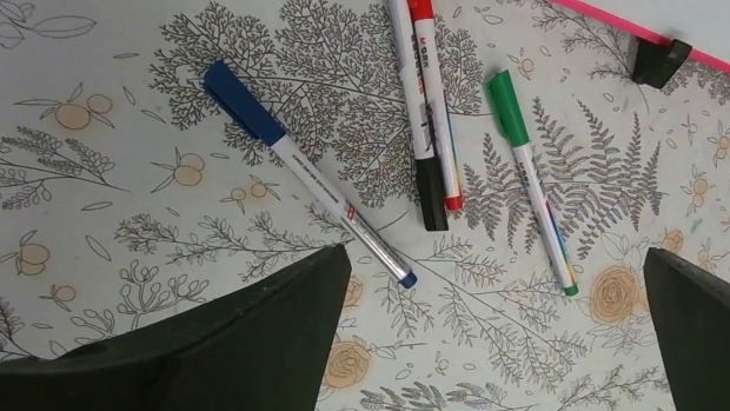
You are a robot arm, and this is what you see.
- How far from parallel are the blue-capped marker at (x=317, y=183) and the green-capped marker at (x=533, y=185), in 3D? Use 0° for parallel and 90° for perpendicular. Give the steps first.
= Ends: upper (x=208, y=67); lower (x=413, y=284)
Axis, lower to upper (right, down, forward): x=-0.66, y=-0.73, z=-0.20
Other ends: upper (x=494, y=75); lower (x=572, y=295)
Other axis, lower to upper: x=-0.40, y=-0.90, z=-0.18
Result: 18°
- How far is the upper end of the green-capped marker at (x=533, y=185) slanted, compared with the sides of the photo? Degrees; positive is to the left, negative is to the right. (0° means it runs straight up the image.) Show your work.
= Ends: upper (x=494, y=75); lower (x=572, y=295)
Result: 20
